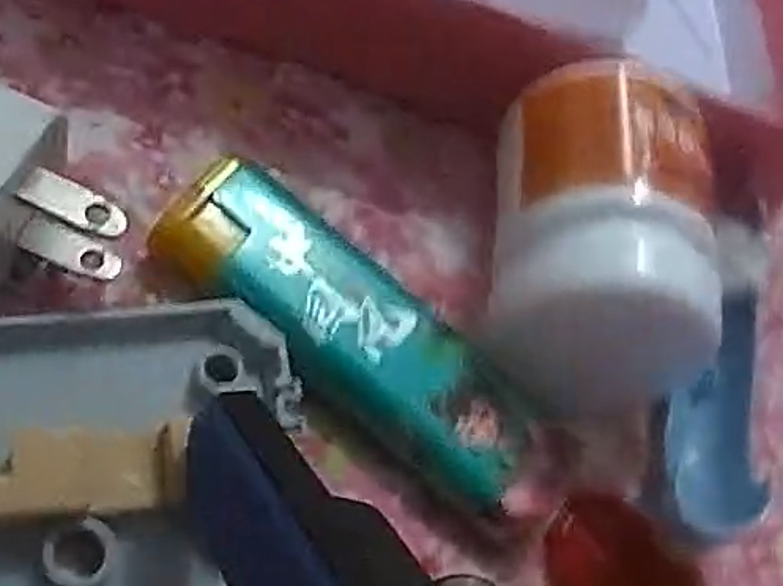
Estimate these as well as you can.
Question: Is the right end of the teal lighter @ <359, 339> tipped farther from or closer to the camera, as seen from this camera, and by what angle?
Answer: 2 degrees farther from the camera

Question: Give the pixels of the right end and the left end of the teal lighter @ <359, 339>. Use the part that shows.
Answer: <527, 495> and <185, 185>

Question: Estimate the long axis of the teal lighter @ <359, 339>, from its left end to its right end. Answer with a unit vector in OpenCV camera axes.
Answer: [0.76, 0.65, 0.02]

